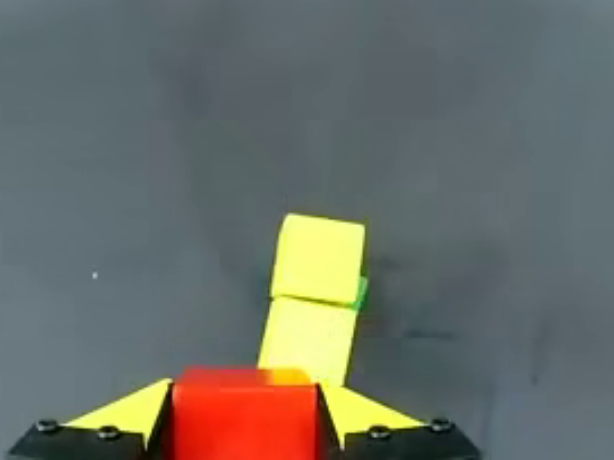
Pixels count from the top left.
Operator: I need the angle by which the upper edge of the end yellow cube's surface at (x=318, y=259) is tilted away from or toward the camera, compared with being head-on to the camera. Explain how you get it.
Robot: Normal (right, down, forward): (0.09, -0.20, -0.98)
Result: Away from the camera by 8 degrees
